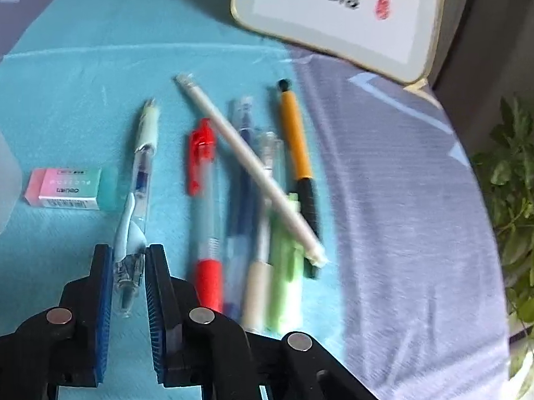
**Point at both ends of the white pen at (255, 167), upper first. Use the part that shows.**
(178, 74) and (323, 266)

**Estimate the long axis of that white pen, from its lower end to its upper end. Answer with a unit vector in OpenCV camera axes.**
[-0.52, -0.72, 0.45]

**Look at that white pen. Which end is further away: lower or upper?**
Upper.

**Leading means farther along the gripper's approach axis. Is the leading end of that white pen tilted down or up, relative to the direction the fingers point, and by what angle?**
Up by 29°.

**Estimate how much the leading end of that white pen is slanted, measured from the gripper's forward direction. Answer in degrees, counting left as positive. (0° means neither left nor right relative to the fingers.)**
18

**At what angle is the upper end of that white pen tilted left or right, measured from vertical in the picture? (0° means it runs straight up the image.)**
Left by 37°.

